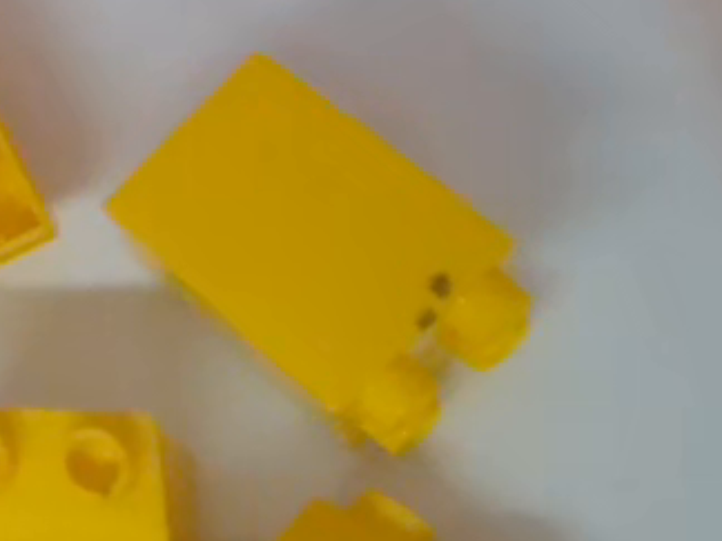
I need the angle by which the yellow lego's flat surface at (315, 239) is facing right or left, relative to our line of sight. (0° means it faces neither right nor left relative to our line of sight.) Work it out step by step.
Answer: Normal (right, down, forward): x=-0.03, y=-0.21, z=-0.98
Result: 3° left
